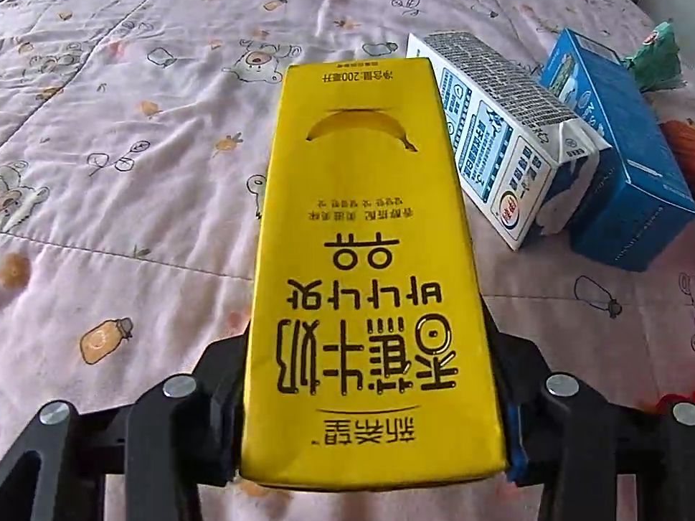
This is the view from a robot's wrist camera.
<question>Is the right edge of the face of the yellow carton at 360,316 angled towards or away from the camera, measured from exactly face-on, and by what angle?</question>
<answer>towards the camera by 1°</answer>
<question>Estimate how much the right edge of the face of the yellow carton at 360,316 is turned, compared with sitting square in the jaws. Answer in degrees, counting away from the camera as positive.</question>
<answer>-1</answer>
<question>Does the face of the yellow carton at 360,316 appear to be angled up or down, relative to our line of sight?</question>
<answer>up</answer>
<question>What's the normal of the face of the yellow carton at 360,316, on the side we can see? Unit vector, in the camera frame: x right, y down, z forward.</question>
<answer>(-0.04, -0.49, -0.87)</answer>
